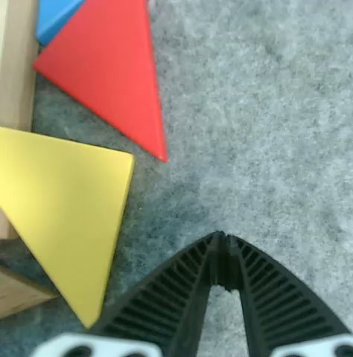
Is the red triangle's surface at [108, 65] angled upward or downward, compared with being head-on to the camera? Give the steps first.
Normal (right, down, forward): x=-0.24, y=-0.10, z=-0.97
Result: upward
